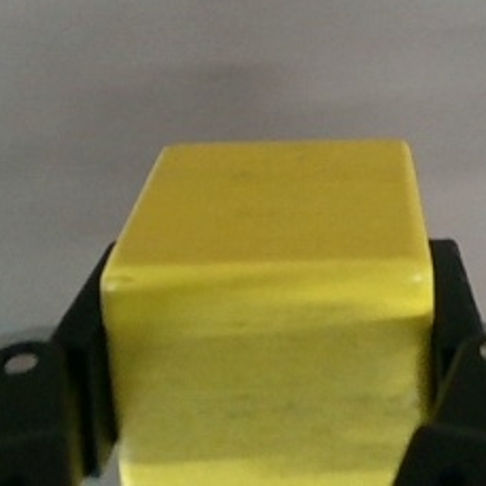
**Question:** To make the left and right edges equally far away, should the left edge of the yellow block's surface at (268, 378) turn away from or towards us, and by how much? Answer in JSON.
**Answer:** {"turn": "towards", "degrees": 5}

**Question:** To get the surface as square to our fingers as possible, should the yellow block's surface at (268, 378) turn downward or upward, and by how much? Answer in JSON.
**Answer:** {"turn": "up", "degrees": 6}

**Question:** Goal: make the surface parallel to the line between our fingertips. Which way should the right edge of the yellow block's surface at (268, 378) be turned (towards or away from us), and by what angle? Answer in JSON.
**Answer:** {"turn": "none", "degrees": 0}

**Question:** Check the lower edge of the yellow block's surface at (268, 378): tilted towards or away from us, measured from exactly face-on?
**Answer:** Away

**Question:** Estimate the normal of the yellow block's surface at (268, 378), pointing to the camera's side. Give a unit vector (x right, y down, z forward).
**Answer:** x=-0.10, y=0.50, z=-0.86

